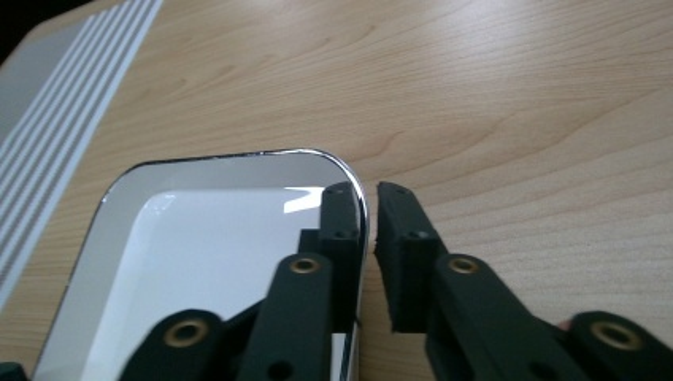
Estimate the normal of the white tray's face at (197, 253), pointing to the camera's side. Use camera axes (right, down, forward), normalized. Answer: [-0.31, -0.30, -0.90]
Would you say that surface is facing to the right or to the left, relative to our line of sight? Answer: left
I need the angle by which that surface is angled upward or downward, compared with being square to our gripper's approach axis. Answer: 36° up
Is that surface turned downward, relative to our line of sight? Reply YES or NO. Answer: NO
